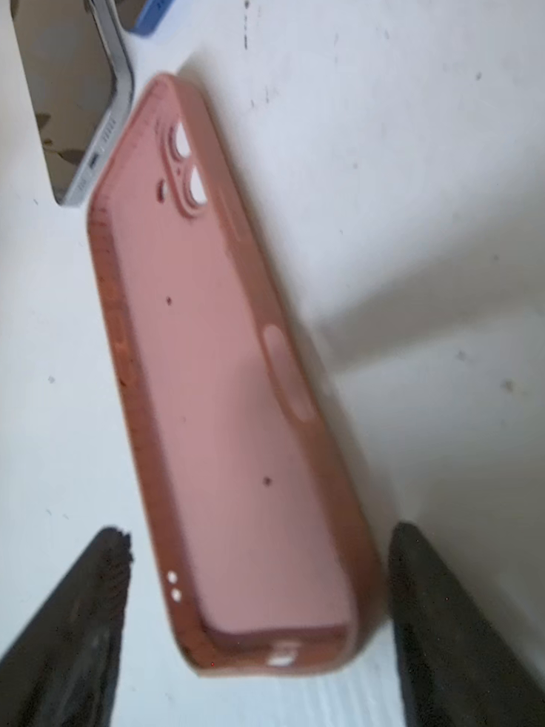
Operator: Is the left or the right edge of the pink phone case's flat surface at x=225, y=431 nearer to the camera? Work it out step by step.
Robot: Normal (right, down, forward): [-0.71, 0.08, -0.69]
Result: right
